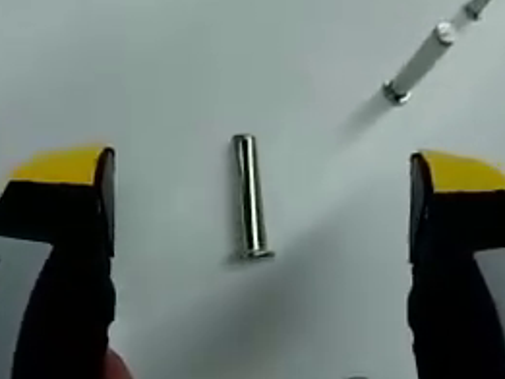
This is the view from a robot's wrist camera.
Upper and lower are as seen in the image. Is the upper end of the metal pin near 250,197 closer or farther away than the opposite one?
Farther away.

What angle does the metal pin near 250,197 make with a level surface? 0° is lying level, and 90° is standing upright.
3°.

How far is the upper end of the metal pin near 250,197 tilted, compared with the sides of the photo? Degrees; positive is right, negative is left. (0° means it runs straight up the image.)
-5

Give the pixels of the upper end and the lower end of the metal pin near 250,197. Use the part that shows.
245,135 and 256,259

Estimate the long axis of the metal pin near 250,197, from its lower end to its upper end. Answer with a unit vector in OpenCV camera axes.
(-0.08, -0.96, 0.27)

